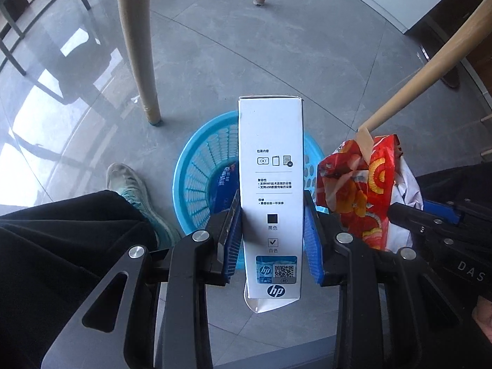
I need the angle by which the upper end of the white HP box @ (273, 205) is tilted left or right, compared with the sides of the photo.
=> 1 degree left
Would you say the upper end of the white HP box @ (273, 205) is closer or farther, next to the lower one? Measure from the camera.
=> closer
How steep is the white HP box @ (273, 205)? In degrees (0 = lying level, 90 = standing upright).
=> 15 degrees
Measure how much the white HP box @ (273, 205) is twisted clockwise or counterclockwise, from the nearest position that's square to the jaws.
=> 1 degree counterclockwise
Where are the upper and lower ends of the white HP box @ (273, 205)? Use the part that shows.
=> (271, 95) and (274, 313)
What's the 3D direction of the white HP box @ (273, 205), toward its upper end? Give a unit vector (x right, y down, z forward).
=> (-0.02, -0.98, -0.20)
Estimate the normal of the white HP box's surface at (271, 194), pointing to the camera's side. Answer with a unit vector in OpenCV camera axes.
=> (-0.15, 0.20, -0.97)
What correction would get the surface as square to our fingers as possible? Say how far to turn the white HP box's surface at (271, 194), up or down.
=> turn it 14 degrees down
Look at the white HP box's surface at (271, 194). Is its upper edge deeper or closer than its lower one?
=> closer
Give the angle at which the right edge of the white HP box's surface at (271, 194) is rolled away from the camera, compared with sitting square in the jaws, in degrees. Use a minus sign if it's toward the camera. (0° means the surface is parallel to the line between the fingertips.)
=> -3
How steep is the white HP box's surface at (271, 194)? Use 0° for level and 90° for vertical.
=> 22 degrees
